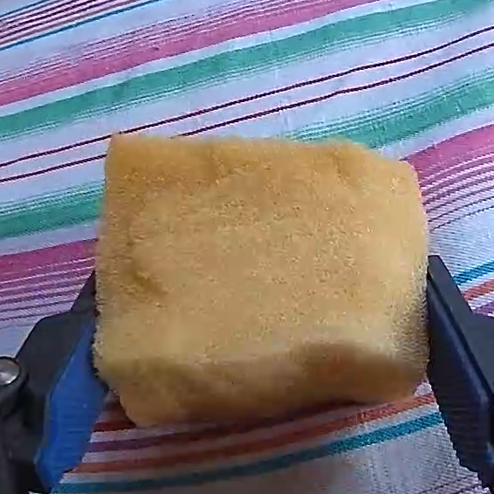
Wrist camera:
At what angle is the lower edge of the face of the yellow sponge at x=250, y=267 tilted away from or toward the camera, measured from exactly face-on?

28 degrees toward

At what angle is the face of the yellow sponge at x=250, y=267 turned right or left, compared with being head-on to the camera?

3 degrees left

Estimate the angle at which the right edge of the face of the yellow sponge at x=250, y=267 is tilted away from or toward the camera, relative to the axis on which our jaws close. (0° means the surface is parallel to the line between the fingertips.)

1 degree toward

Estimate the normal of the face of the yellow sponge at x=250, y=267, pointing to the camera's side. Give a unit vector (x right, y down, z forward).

x=-0.05, y=-0.51, z=-0.86

